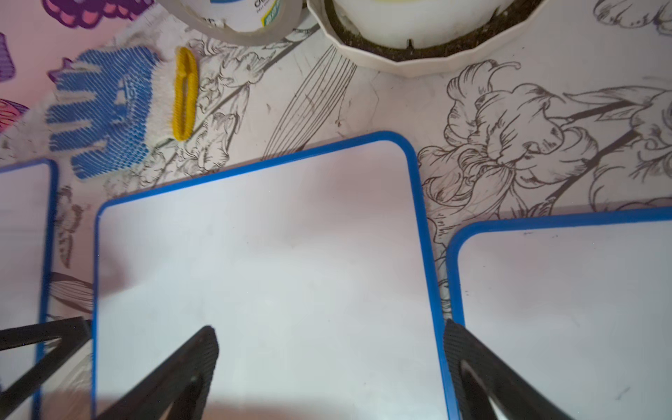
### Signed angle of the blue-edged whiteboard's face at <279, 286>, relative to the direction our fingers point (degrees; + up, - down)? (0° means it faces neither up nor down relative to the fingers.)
32

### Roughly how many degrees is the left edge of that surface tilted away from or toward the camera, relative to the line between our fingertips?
18° away

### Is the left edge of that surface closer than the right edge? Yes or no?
no

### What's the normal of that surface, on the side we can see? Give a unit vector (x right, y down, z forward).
[-0.29, -0.09, -0.95]

